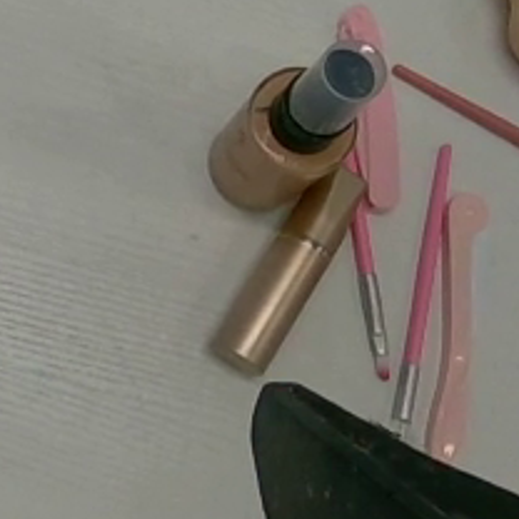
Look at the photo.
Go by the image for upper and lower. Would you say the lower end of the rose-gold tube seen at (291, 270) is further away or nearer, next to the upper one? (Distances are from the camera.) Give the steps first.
Ends: lower (233, 366); upper (350, 172)
Axis, upper to lower (right, down, forward): [-0.49, 0.83, -0.27]
Result: nearer
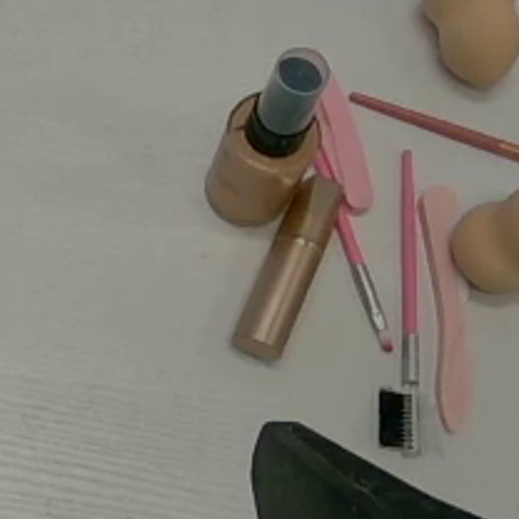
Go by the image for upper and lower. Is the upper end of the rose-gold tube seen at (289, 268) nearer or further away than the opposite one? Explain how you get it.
Ends: upper (326, 178); lower (253, 356)
Axis, lower to upper (right, down, forward): [0.34, -0.86, 0.38]
Result: further away
